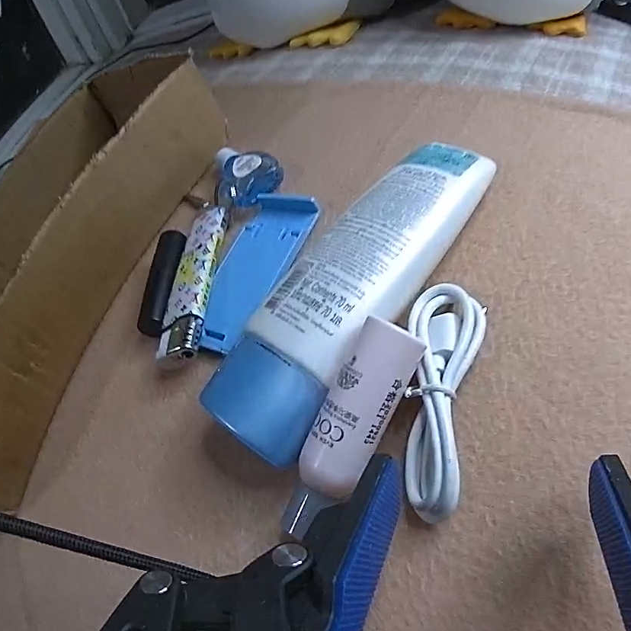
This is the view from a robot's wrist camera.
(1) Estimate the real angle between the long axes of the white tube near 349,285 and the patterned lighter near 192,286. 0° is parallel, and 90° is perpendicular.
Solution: 40°.
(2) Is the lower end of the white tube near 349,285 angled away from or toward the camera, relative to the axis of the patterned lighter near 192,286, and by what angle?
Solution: Away from the camera by 19°.
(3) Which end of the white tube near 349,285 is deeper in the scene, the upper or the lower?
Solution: The upper end.
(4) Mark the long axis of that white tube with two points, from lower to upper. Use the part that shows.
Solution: 233,434 and 477,147
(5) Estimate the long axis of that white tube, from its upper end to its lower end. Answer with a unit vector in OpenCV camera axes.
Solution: [-0.63, 0.74, -0.25]
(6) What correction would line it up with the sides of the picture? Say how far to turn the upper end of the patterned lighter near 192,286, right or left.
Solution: Turn it left by 14°.
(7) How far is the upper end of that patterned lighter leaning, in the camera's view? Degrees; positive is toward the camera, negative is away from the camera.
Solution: -38
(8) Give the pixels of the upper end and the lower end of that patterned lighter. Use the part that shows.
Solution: 216,205 and 174,368
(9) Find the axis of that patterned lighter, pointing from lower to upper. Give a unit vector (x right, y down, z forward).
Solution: [0.04, -0.81, 0.58]
